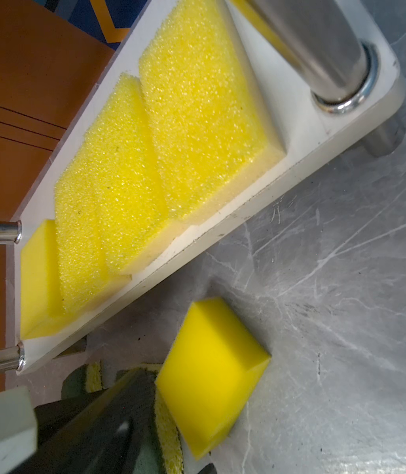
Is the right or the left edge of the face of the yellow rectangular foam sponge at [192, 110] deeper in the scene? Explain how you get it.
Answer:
Normal (right, down, forward): (-0.77, -0.07, -0.63)
Result: left
